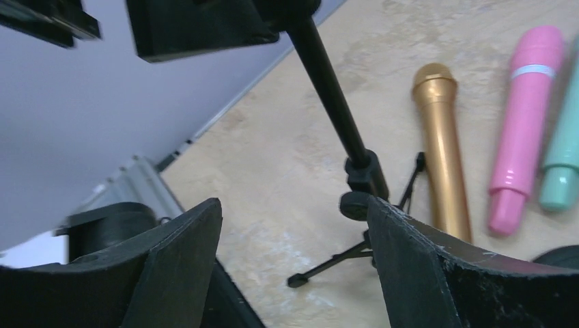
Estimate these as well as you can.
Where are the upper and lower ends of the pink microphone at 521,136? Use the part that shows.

544,25 and 501,234

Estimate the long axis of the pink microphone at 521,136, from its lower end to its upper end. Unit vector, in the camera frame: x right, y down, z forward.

x=0.41, y=-0.86, z=0.31

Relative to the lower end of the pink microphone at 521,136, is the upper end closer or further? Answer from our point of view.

further

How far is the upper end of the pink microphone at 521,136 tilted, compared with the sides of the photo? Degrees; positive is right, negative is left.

12

